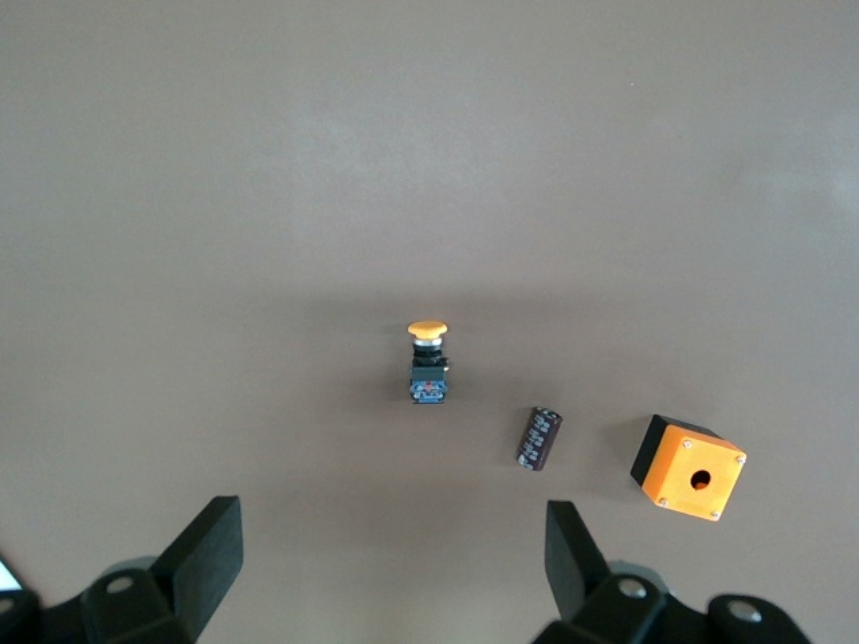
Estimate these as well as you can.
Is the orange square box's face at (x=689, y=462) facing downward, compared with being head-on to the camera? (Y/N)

Y

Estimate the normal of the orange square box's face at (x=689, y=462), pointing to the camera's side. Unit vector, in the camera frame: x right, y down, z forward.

(-0.03, 0.13, -0.99)

